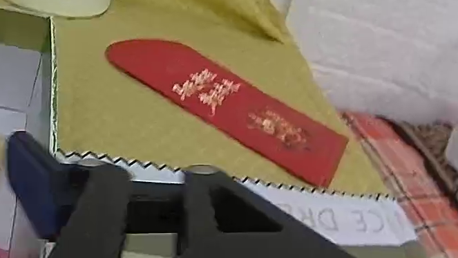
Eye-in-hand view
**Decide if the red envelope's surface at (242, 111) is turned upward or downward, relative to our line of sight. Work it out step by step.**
Normal (right, down, forward): x=0.36, y=-0.81, z=-0.47
Result: Up.

